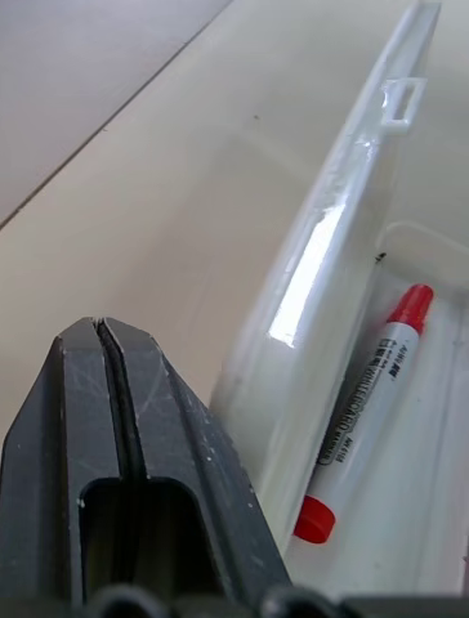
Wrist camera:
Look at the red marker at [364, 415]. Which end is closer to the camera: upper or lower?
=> the lower end
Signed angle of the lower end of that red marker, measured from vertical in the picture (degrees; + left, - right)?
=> 25
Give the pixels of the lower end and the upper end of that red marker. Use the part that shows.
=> [305, 540] and [425, 285]
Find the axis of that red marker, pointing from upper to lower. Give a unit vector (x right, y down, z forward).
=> (-0.43, 0.59, -0.68)
